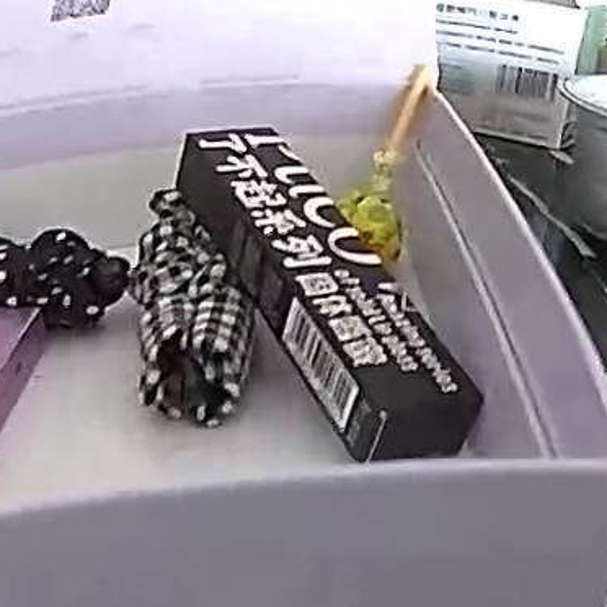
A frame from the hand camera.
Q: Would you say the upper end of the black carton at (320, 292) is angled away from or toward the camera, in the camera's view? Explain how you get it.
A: Ends: upper (201, 125); lower (436, 465)
Axis, lower to upper (right, down, forward): [-0.40, -0.62, 0.67]
Result: Away from the camera.
